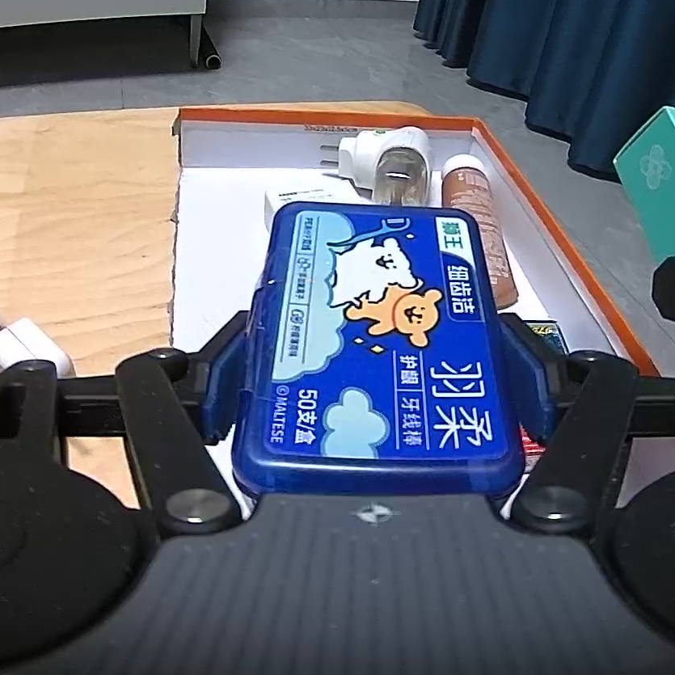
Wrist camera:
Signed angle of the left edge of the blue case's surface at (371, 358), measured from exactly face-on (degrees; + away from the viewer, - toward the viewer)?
-5
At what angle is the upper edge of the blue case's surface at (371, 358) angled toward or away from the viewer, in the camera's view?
away by 36°
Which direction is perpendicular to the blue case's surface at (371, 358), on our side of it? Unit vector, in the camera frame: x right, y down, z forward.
x=0.03, y=-0.62, z=-0.79
